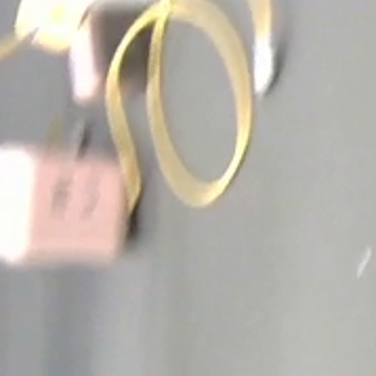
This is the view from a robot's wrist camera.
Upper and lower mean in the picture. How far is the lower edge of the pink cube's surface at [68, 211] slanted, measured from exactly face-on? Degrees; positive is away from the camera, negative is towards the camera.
8
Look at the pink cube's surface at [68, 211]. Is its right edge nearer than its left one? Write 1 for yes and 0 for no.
0
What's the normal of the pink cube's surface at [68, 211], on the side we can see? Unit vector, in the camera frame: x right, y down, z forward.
[0.48, 0.11, -0.87]
